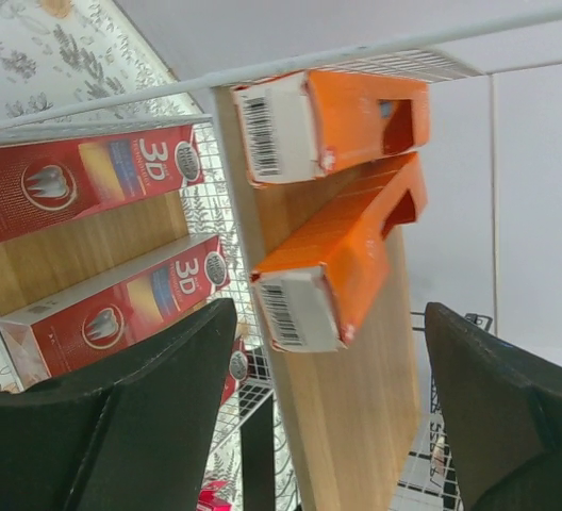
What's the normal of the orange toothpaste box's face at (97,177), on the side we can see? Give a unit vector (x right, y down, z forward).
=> x=0.84, y=0.01, z=-0.54
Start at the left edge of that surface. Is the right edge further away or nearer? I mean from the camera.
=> Further away.
